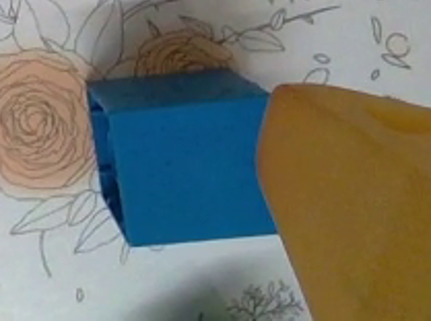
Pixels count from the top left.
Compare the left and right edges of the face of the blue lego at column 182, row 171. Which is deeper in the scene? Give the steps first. Normal (right, down, forward): [0.29, 0.27, -0.92]
Result: Right
